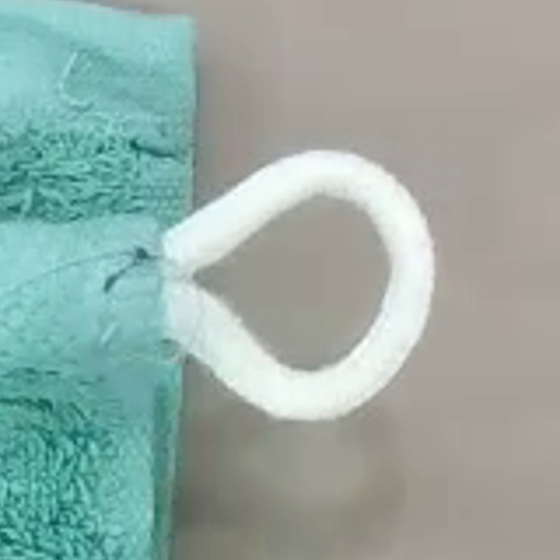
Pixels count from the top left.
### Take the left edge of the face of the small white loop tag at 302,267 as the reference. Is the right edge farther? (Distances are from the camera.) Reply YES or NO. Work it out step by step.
Normal (right, down, forward): [0.20, 0.03, -0.98]
Result: YES

